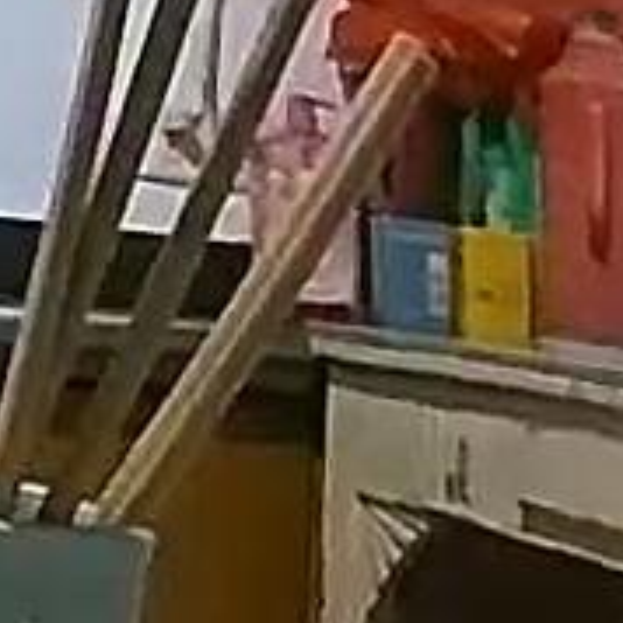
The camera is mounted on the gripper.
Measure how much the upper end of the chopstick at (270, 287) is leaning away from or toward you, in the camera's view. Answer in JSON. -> {"direction": "toward", "degrees": 4}
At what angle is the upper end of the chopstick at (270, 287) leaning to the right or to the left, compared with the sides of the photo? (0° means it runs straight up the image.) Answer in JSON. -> {"direction": "right", "degrees": 33}
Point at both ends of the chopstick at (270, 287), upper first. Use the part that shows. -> (422, 46) and (109, 525)
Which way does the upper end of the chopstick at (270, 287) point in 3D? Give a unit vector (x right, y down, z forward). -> [0.59, -0.81, -0.06]
